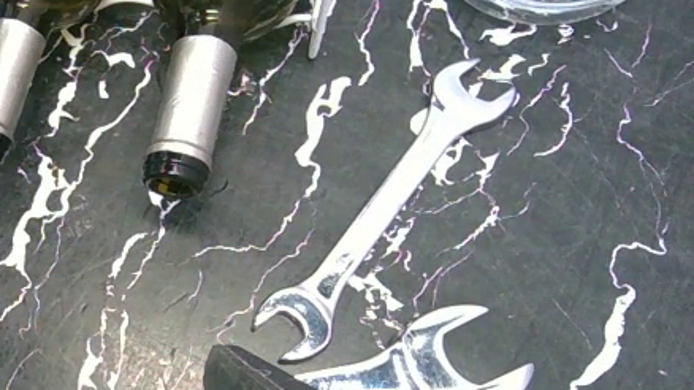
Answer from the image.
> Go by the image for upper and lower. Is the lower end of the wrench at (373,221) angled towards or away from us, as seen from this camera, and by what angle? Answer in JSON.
{"direction": "towards", "degrees": 26}
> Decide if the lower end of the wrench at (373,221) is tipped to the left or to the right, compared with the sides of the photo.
Left
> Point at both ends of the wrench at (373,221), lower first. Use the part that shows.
(273,356) and (488,66)
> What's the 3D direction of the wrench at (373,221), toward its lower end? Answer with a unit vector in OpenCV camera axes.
[-0.51, 0.74, -0.43]
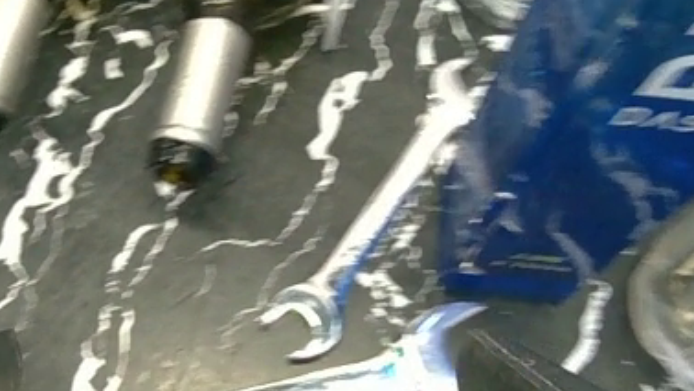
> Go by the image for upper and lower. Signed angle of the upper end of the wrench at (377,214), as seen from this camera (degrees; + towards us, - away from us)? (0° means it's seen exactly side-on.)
-26
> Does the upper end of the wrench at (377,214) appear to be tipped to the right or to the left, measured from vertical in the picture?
Right
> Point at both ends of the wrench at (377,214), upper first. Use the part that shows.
(477,68) and (281,354)
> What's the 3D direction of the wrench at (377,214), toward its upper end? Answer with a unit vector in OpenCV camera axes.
[0.53, -0.74, 0.41]
